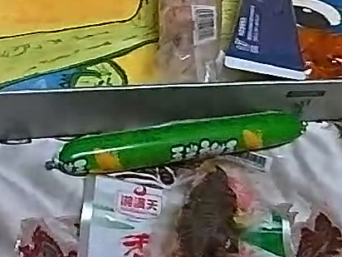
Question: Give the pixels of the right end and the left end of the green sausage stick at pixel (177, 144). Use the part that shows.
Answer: (305, 125) and (49, 164)

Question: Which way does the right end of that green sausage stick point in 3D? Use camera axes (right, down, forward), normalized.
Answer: [0.91, -0.13, 0.39]

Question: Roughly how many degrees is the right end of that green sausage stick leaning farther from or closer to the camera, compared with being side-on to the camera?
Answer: farther by 24°

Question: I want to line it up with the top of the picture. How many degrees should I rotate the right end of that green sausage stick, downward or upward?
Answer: turn it down by 9°

